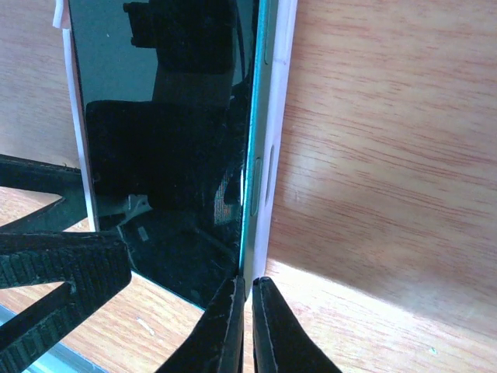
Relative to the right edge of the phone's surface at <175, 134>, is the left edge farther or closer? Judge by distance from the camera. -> Farther.
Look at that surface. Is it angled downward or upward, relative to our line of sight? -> Down.
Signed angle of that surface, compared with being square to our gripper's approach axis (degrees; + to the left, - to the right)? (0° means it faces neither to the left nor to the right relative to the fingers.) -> 25
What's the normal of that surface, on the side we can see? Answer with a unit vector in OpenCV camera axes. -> [-0.42, 0.32, -0.85]
